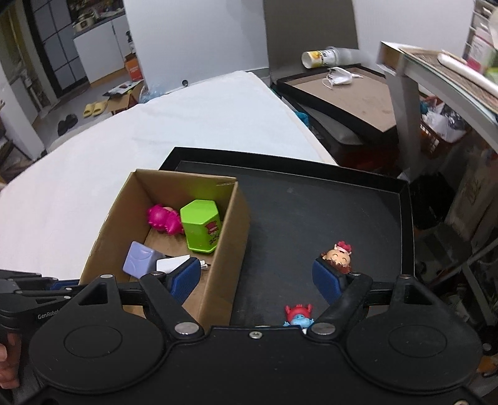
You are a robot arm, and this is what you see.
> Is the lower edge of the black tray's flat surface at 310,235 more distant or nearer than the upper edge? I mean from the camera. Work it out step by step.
Normal (right, down, forward): x=-0.11, y=-0.54, z=-0.84
Result: nearer
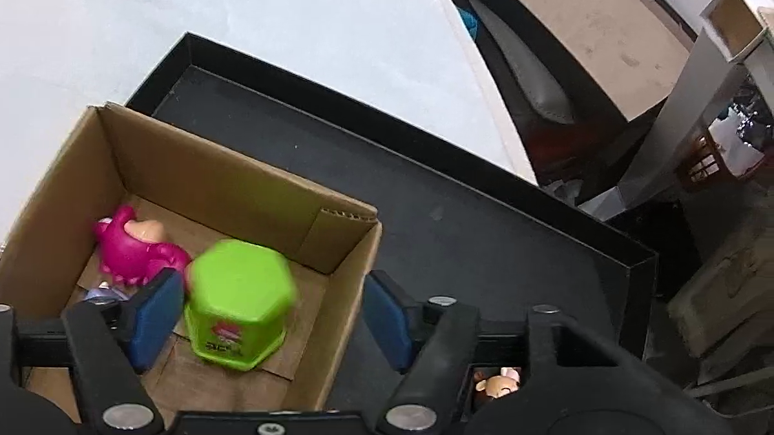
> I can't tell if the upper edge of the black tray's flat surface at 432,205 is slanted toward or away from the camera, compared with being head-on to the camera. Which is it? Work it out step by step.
Normal (right, down, forward): x=0.28, y=-0.33, z=-0.90
Result: away
